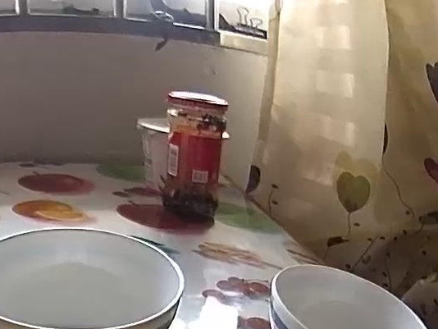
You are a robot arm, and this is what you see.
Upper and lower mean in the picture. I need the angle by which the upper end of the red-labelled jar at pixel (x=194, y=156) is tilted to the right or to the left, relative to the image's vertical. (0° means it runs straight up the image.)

To the right by 5 deg.

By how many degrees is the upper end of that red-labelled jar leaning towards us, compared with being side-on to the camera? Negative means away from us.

11

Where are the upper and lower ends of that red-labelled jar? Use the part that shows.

(x=199, y=93) and (x=187, y=219)

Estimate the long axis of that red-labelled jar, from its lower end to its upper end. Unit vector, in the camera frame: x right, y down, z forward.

[0.16, -0.97, -0.20]

